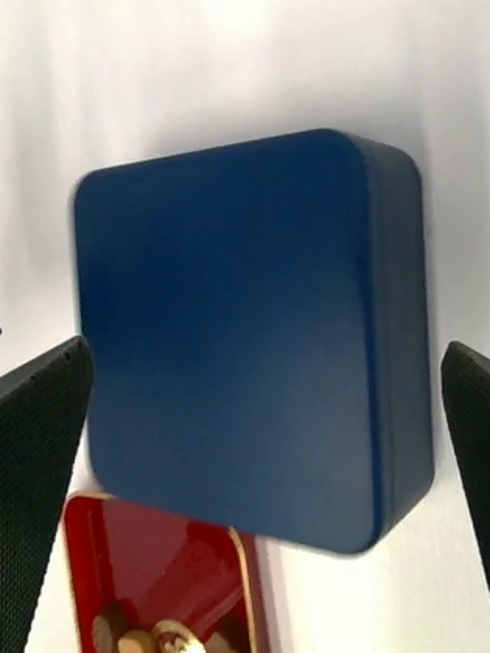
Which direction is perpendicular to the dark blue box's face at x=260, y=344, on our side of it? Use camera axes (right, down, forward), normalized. (-0.62, 0.08, -0.78)
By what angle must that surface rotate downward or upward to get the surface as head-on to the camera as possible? turn it 8 degrees upward
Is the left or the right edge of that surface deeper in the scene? the left edge
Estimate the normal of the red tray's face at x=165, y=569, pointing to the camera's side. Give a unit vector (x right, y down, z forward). (-0.59, 0.10, -0.80)
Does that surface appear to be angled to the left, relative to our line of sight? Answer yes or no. yes
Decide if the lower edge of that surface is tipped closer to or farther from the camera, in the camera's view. farther from the camera
